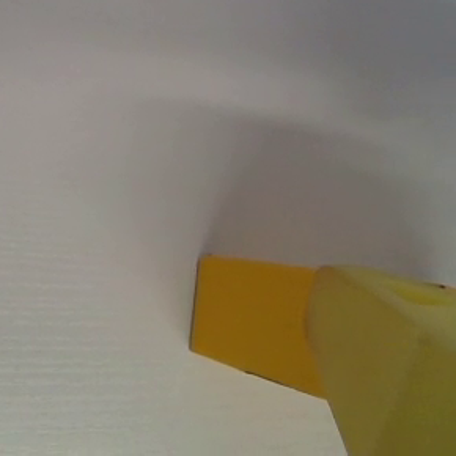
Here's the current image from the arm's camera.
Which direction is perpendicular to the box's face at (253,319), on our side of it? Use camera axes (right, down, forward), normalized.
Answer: (-0.70, -0.06, -0.71)
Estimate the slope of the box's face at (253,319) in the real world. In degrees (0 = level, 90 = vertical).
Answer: 86°
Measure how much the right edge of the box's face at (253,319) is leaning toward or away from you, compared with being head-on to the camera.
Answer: 43° toward me
